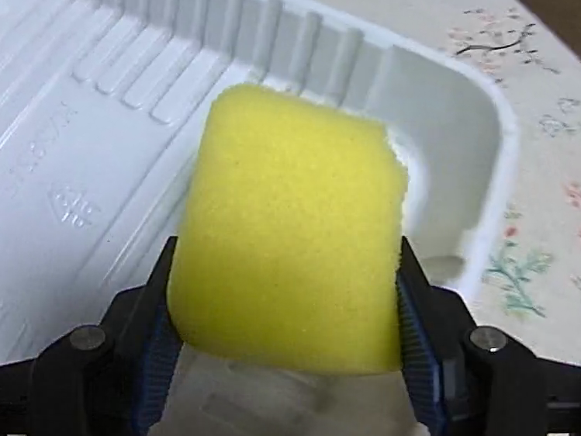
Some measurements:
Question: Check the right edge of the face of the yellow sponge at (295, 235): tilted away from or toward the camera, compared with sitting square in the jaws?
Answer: away

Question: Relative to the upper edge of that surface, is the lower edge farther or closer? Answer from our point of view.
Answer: closer

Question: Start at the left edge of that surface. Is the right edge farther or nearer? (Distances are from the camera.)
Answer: farther

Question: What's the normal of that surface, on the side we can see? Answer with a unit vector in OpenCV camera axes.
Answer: (0.19, -0.39, -0.90)

